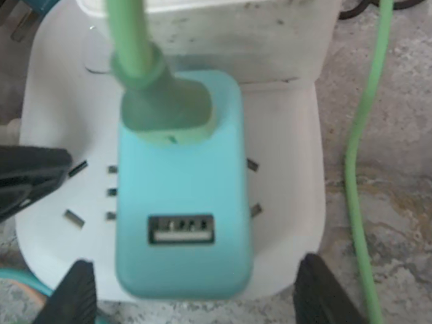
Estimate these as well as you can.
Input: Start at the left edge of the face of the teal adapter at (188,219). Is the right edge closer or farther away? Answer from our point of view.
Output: closer
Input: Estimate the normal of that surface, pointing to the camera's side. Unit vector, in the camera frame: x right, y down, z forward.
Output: [-0.08, -0.06, -1.00]
